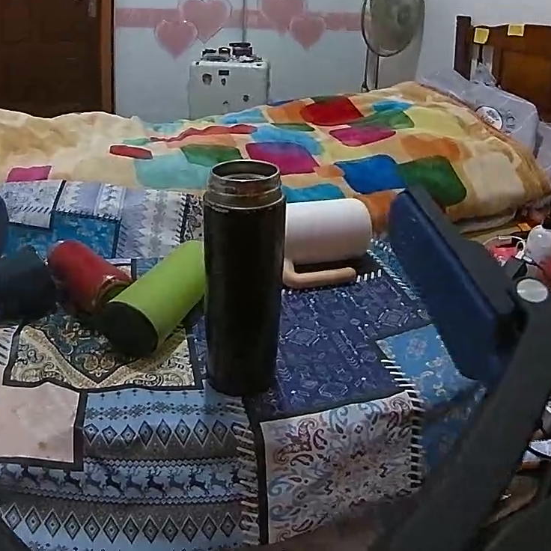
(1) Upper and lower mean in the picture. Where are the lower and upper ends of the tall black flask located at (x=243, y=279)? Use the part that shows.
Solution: (x=246, y=397) and (x=238, y=159)
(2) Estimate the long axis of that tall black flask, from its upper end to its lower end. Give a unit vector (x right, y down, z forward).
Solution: x=0.01, y=0.87, z=0.49
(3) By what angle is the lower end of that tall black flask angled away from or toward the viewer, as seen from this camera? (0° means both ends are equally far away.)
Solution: away by 32°
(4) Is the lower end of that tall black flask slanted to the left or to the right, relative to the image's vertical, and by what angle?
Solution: right by 2°
